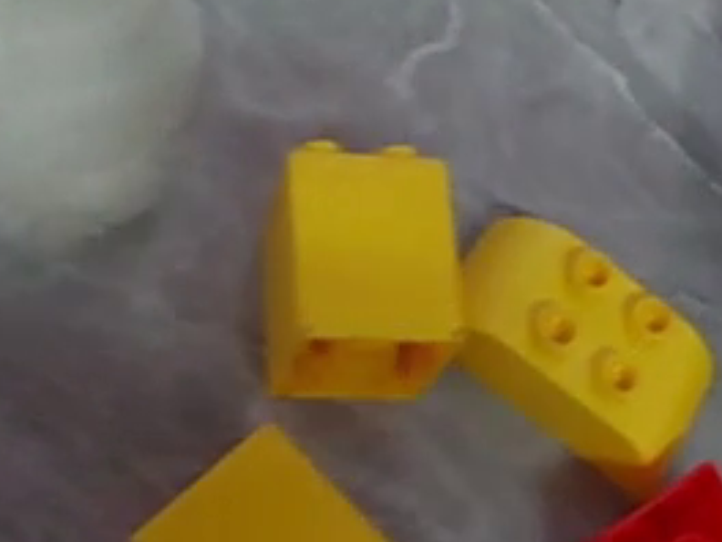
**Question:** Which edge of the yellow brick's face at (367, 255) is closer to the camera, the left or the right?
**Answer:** Left

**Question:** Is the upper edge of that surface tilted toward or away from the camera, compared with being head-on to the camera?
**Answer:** Away

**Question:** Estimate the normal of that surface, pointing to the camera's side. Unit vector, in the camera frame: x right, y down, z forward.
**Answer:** (0.24, -0.42, -0.87)

